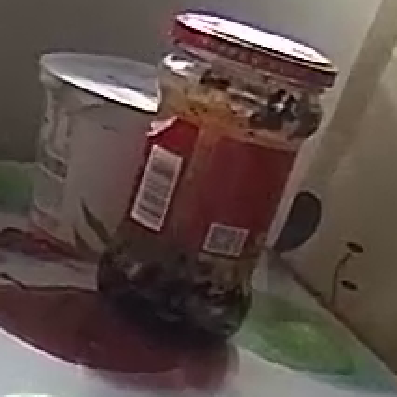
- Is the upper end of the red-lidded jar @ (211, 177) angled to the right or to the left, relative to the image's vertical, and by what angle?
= 17° to the right
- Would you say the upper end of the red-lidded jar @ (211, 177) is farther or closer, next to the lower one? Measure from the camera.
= closer
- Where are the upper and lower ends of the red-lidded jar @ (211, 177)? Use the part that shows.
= (258, 28) and (164, 328)
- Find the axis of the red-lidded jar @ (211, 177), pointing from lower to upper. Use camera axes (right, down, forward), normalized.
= [0.29, -0.93, -0.24]
